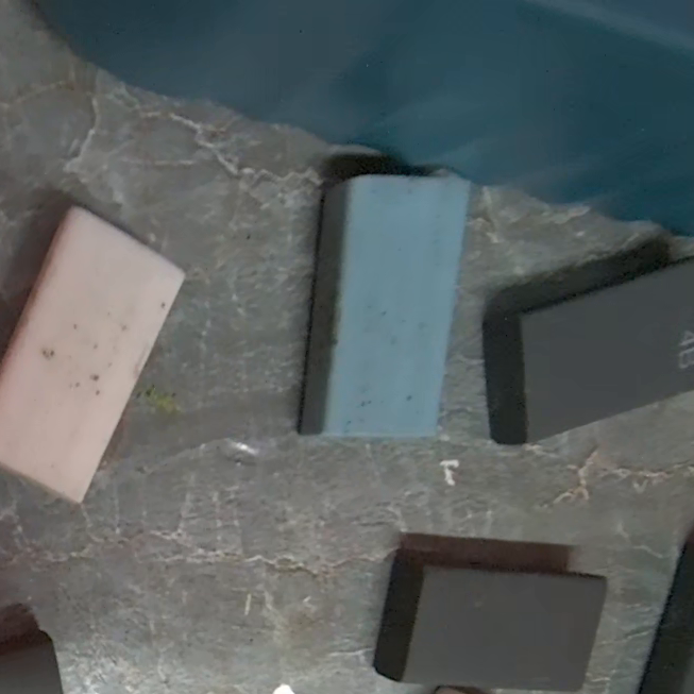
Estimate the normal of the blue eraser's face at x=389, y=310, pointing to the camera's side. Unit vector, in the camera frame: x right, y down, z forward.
(0.55, -0.07, -0.83)
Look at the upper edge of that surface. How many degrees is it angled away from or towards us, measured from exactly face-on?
7° away
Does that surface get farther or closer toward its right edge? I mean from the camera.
farther
